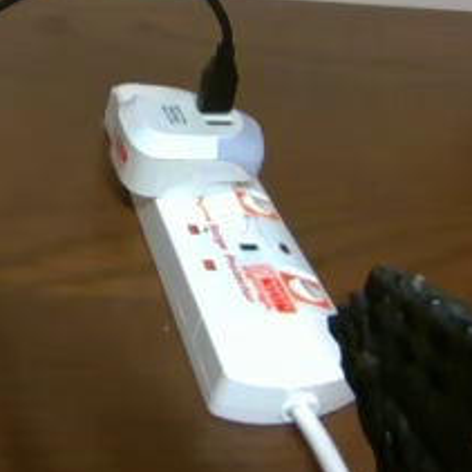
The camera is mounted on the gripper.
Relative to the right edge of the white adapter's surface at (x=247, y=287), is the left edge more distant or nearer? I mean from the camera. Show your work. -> Normal (right, down, forward): [0.27, -0.73, -0.63]
Result: nearer
